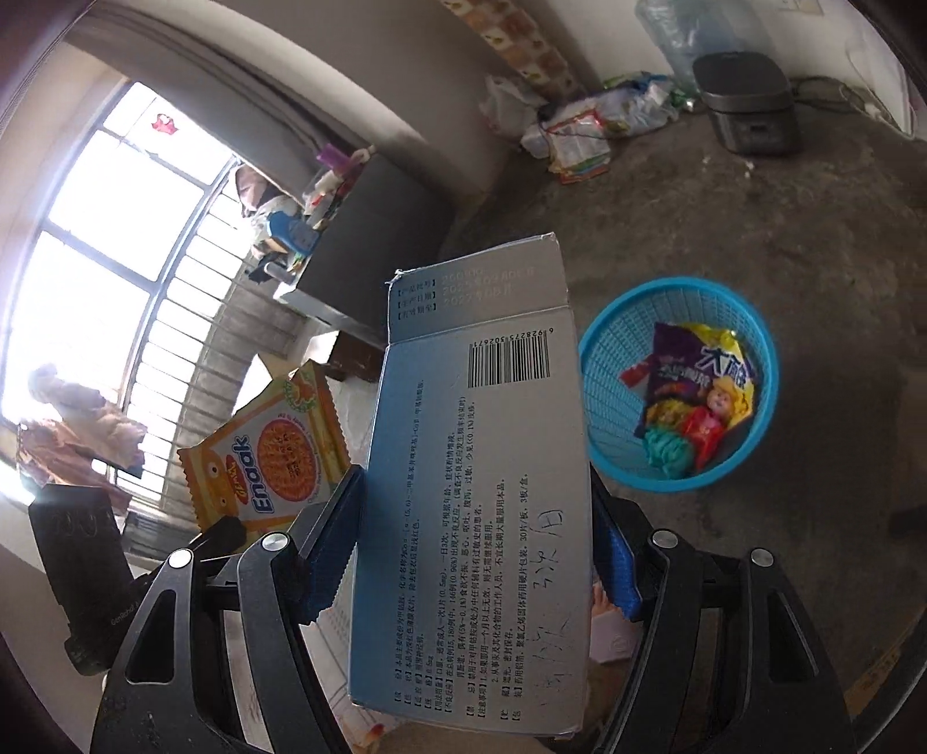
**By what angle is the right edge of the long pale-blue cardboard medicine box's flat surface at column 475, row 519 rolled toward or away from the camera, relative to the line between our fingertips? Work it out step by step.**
Normal (right, down, forward): [-0.37, -0.46, -0.81]
Line between the fingertips: [1.00, 0.00, -0.03]
Result: 20° toward

